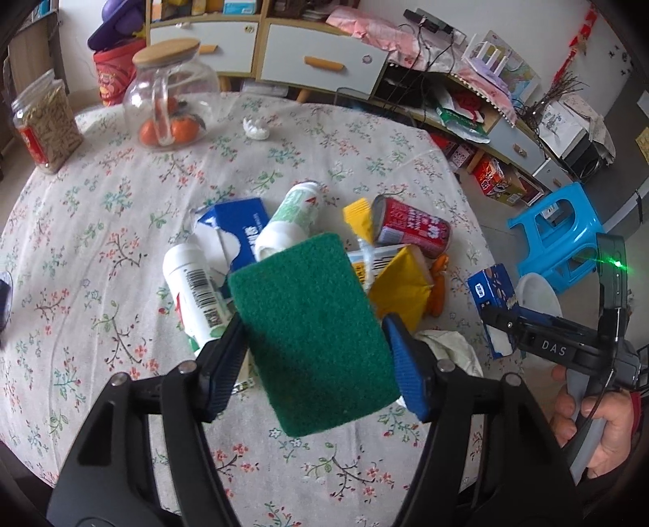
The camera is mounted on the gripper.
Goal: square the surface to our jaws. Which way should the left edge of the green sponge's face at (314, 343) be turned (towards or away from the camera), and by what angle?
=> Turn it towards the camera by 4°
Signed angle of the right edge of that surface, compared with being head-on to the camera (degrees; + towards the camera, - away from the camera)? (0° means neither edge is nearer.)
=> 3
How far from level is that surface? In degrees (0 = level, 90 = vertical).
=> 20°
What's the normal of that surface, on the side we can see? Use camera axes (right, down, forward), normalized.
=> (-0.02, -0.29, -0.96)
